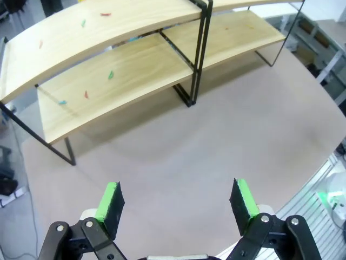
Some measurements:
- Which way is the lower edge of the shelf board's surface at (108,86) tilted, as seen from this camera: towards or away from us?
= Towards.
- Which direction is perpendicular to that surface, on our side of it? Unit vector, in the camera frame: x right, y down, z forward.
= (0.02, -0.44, -0.90)
